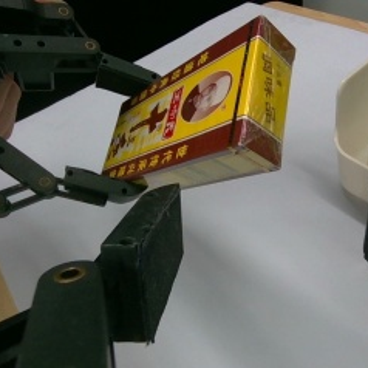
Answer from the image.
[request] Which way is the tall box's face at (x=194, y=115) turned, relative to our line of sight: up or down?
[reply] up
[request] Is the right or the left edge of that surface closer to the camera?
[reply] right
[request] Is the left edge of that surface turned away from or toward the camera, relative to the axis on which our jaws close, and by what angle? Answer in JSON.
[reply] {"direction": "away", "degrees": 43}
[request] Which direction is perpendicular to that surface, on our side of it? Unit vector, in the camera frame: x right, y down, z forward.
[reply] (-0.79, -0.33, -0.52)
